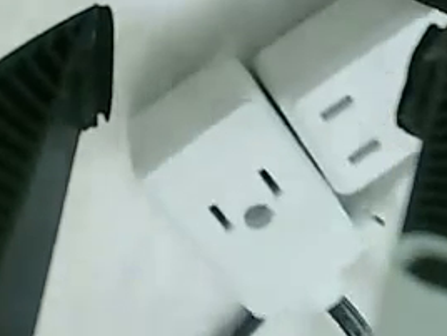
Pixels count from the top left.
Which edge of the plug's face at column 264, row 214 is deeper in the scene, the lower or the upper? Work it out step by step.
Normal (right, down, forward): (0.24, 0.51, -0.83)
Result: the lower edge
